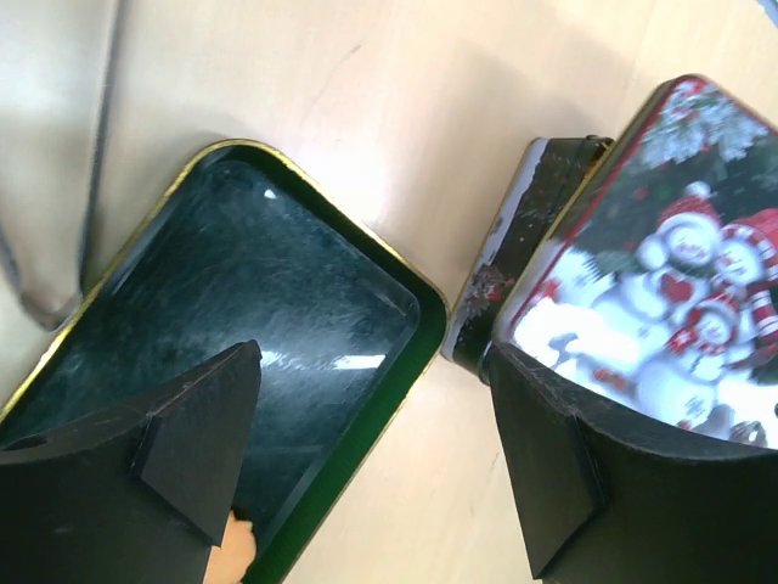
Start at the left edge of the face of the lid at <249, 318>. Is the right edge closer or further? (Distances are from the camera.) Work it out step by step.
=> Normal (right, down, forward): x=0.49, y=0.26, z=-0.83
Result: Further.
